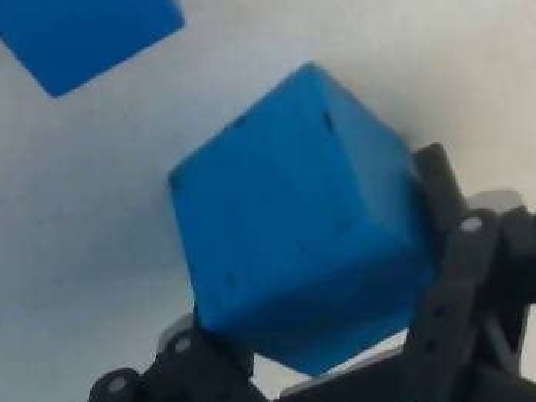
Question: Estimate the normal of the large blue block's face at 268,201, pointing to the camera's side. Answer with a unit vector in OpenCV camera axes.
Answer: x=-0.69, y=-0.37, z=-0.63

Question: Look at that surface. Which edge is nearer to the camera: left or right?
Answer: Right

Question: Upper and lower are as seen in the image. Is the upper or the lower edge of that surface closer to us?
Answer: Lower

